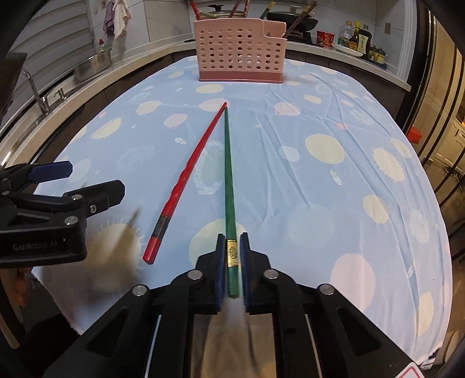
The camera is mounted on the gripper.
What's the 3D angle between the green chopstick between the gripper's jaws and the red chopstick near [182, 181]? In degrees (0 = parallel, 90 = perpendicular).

15 degrees

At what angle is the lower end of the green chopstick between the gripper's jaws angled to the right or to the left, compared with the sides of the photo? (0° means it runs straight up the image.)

Right by 3 degrees

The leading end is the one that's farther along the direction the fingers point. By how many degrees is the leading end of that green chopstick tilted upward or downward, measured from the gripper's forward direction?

Up by 39 degrees

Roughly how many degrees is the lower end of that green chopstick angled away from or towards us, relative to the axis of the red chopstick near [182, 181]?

Towards by 3 degrees

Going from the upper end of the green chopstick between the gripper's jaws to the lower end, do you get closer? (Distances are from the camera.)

Yes

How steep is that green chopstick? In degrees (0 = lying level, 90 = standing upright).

1 degree

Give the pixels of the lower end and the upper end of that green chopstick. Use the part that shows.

[234, 297] and [226, 106]

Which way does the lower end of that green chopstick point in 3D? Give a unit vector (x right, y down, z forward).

(0.04, 0.78, -0.62)

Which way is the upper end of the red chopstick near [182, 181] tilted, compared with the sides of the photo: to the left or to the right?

Right

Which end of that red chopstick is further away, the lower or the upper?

Upper

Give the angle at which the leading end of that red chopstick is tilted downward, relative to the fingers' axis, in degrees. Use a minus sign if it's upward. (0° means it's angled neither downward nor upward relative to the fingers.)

-40

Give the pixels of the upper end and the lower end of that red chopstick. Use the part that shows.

[226, 102] and [146, 263]

